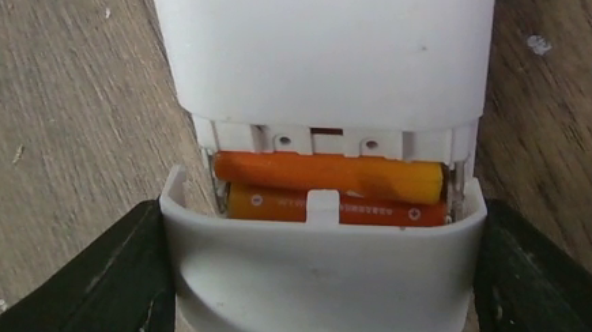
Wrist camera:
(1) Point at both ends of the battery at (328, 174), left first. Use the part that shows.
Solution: (214, 162) and (443, 187)
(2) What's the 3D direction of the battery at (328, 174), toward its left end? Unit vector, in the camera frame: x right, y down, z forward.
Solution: x=-0.98, y=-0.11, z=0.14
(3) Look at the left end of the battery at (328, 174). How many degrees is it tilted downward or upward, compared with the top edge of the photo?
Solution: 6° up
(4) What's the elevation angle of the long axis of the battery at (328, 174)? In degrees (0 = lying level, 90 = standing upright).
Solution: 2°
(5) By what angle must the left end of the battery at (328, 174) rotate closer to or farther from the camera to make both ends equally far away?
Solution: turn it 5° closer to the camera
